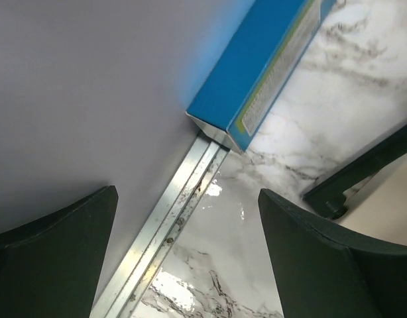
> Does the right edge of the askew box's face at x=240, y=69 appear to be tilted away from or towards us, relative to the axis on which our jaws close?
towards us
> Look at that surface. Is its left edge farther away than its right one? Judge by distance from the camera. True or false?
true
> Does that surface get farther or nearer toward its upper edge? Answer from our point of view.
farther
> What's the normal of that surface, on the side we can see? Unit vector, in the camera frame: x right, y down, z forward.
(-0.39, -0.31, -0.87)
